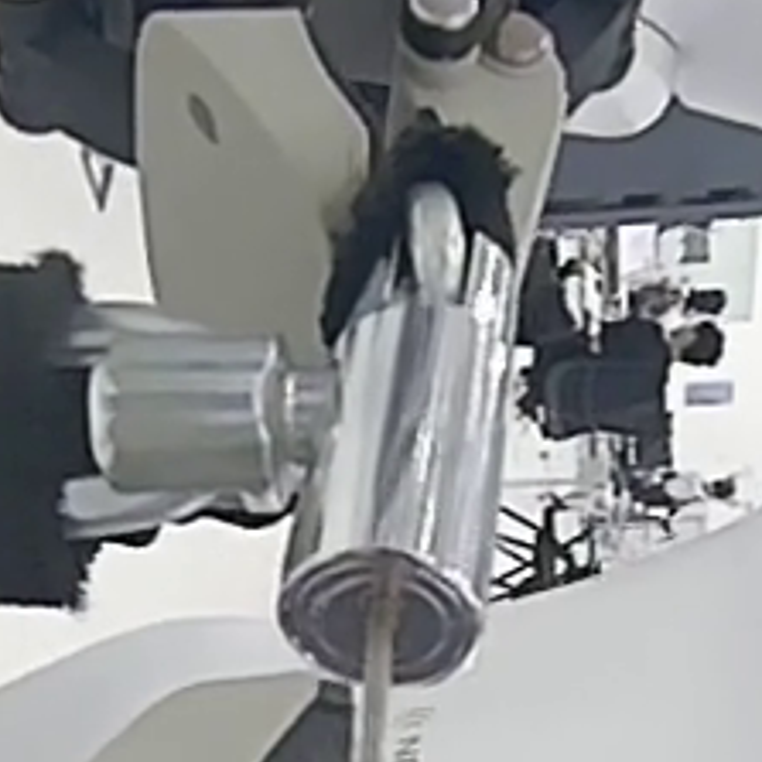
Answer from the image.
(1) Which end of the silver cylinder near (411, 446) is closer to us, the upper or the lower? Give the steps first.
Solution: Ends: upper (456, 194); lower (369, 685)
Axis, lower to upper (right, down, forward): (0.14, -0.69, 0.71)
Result: lower
